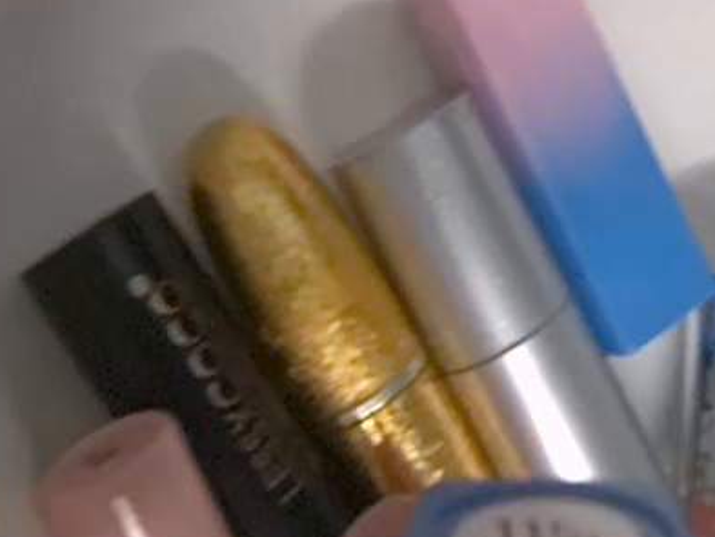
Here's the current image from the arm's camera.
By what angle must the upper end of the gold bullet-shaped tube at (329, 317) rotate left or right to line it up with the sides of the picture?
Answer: turn it right by 32 degrees
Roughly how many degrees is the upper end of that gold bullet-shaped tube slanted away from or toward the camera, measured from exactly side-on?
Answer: toward the camera by 7 degrees
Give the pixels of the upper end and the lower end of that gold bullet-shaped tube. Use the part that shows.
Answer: (210, 126) and (448, 509)
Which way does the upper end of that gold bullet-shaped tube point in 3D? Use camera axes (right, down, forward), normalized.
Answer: [-0.55, -0.83, -0.10]
